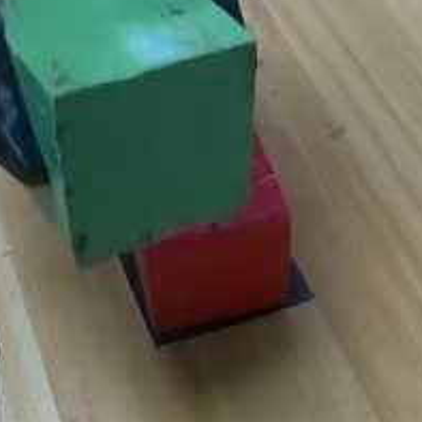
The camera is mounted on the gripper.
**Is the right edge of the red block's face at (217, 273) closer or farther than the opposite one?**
farther

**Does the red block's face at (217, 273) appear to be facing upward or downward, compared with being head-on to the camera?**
down

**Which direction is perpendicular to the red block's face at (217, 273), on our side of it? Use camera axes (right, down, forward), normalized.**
(0.25, 0.68, -0.69)

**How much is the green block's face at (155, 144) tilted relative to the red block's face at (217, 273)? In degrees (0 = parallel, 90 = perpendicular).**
12°

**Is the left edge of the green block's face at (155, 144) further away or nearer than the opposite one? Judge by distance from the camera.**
nearer

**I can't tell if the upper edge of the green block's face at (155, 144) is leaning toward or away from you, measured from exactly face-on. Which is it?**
toward

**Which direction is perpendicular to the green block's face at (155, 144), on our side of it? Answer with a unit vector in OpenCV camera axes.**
(0.42, 0.55, -0.72)

